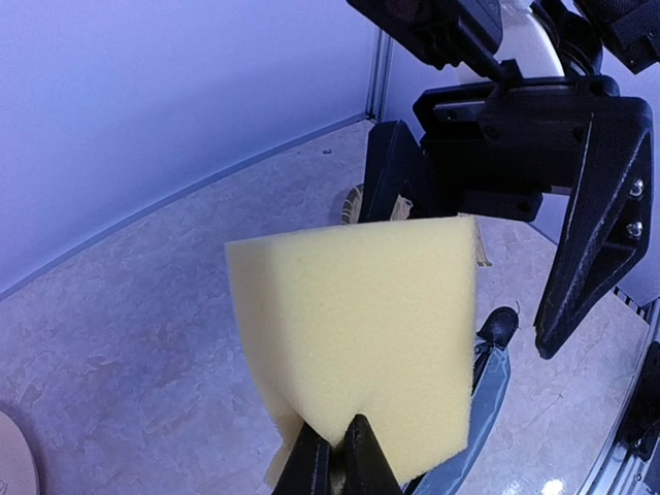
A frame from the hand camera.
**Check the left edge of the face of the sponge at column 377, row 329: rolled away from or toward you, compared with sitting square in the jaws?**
Toward me

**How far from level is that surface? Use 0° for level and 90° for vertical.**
48 degrees

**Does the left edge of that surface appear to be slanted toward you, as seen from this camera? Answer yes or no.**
Yes

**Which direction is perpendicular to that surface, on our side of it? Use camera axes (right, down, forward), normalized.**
x=0.49, y=0.02, z=-0.87

